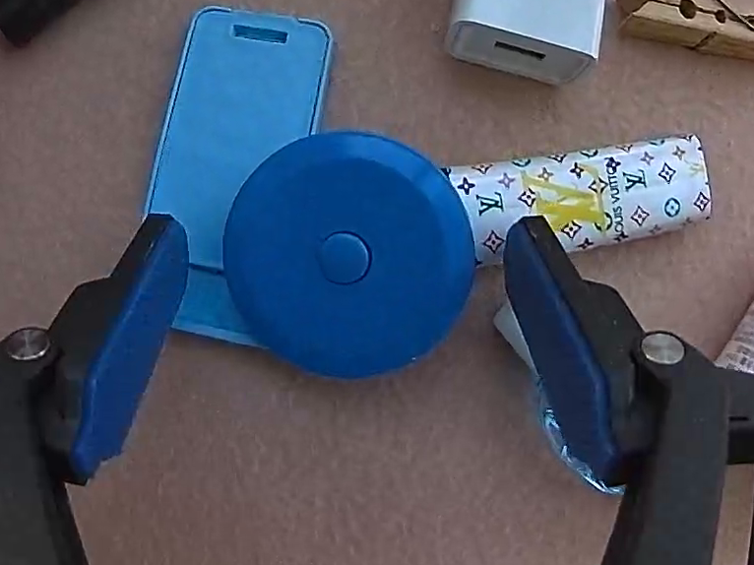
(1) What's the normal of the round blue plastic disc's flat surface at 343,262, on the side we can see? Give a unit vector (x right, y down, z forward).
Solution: (-0.03, 0.19, -0.98)
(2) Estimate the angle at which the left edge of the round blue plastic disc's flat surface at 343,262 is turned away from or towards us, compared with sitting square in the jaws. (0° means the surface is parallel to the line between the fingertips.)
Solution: 5° away
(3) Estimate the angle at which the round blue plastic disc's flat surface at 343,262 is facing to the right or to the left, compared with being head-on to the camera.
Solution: 5° left
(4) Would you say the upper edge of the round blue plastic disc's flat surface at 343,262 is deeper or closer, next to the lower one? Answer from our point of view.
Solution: closer
